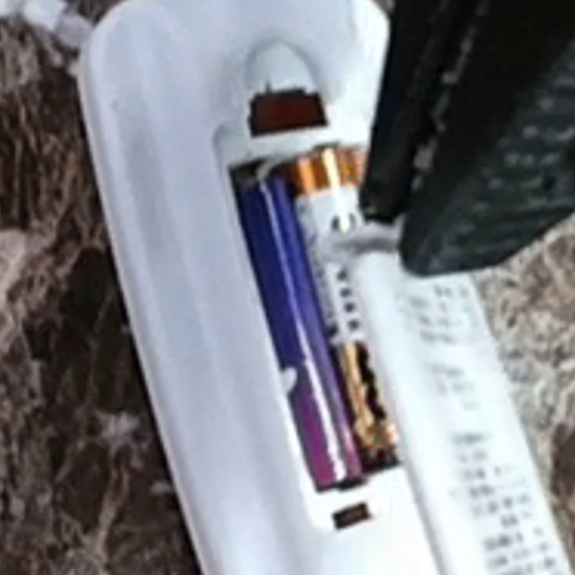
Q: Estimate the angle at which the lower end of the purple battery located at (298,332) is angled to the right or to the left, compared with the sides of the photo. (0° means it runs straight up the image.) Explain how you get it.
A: Ends: lower (339,487); upper (261,176)
Result: to the right by 14°
